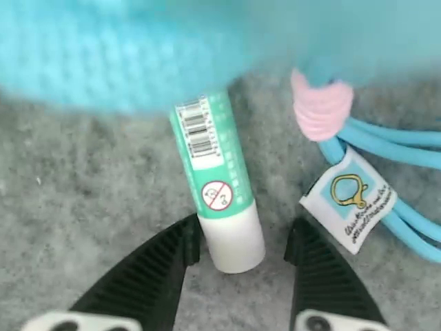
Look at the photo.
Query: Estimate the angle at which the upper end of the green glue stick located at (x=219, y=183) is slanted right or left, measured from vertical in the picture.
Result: Left by 16 degrees.
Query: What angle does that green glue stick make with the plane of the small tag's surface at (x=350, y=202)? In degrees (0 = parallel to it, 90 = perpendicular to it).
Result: 0 degrees.
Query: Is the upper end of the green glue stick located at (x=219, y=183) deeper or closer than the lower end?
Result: Closer.
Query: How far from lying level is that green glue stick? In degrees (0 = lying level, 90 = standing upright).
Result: 3 degrees.
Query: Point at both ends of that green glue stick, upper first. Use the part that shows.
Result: (x=196, y=97) and (x=244, y=271)
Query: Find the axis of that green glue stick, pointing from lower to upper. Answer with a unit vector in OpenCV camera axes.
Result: (-0.25, -0.92, -0.28)
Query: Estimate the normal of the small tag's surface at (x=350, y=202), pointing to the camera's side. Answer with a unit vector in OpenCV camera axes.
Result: (0.01, 0.28, -0.96)
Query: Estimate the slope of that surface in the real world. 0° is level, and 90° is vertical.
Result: 4 degrees.
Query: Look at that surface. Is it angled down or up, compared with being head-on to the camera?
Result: Down.
